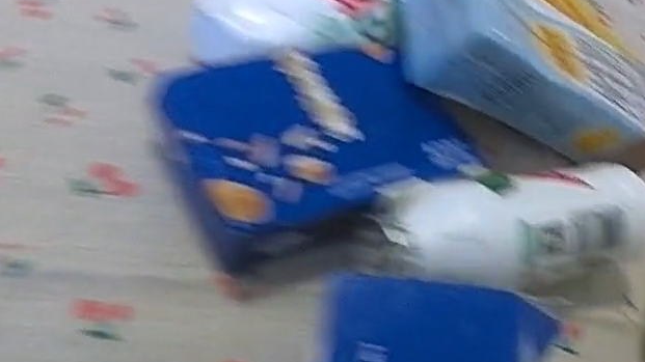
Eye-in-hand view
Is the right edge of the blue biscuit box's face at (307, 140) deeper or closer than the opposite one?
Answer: Deeper
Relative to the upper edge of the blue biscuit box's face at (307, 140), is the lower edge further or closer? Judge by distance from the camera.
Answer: Closer
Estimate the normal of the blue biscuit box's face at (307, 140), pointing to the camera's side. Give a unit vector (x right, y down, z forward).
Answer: x=0.31, y=-0.56, z=-0.77
